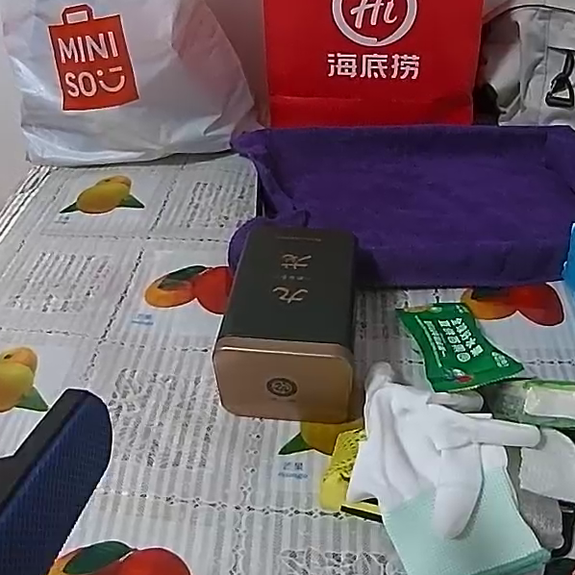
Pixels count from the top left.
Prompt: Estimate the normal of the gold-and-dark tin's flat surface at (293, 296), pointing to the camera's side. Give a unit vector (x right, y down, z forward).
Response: [-0.03, -0.75, -0.66]

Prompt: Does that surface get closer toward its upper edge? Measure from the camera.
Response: No.

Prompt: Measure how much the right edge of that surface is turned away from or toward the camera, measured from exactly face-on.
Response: 2° toward the camera.

